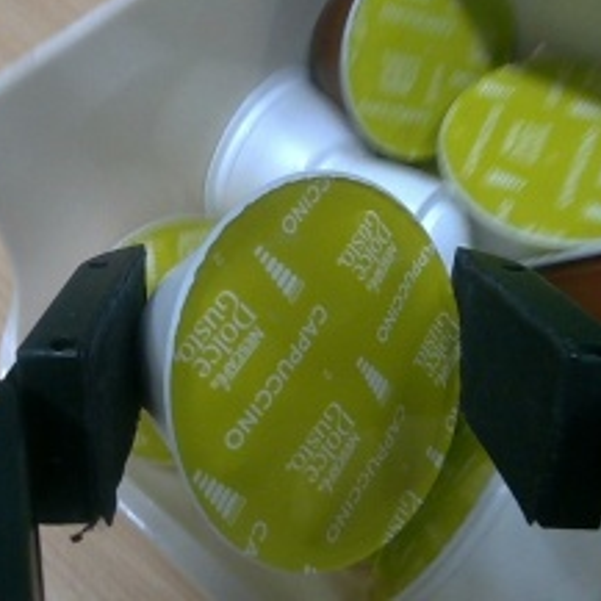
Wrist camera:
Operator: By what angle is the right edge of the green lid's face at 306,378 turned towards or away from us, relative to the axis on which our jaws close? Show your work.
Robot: Normal (right, down, forward): [0.44, 0.01, -0.90]
Line between the fingertips: [0.99, 0.00, 0.11]
Result: 20° away
